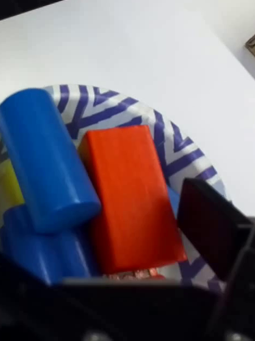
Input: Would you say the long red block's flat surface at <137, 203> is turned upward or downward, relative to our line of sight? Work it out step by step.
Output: Normal (right, down, forward): x=0.32, y=-0.40, z=-0.86
Result: Up
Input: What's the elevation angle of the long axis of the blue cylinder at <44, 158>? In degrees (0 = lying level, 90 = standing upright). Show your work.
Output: Ends: upper <19, 91>; lower <70, 228>
Axis, lower to upper (right, down, forward): x=-0.39, y=-0.85, z=0.35
Up: x=0.46, y=-0.38, z=-0.80
Result: 8 degrees
